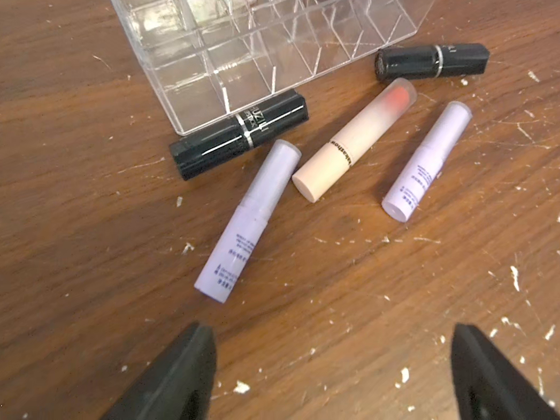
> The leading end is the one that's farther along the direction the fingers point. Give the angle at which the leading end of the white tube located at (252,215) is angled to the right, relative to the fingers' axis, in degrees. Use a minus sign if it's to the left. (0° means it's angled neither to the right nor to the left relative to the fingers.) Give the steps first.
Ends: upper (291,144); lower (208,295)
Axis, lower to upper (right, down, forward): (0.47, -0.85, 0.24)
Fingers: (0.11, -0.63, 0.77)
Result: 29
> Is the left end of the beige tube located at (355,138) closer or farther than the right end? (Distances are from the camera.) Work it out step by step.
Ends: left (300,192); right (411,84)
Axis, right to left (right, down, forward): (-0.73, 0.65, -0.18)
Result: closer
